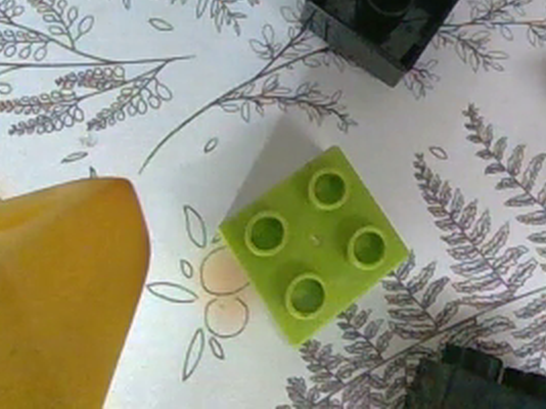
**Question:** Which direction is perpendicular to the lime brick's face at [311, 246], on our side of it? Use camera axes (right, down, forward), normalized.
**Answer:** (0.02, -0.08, -1.00)

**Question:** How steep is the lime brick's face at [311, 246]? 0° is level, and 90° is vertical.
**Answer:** 2°.

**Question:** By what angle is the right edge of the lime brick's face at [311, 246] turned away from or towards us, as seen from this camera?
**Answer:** Away by 4°.

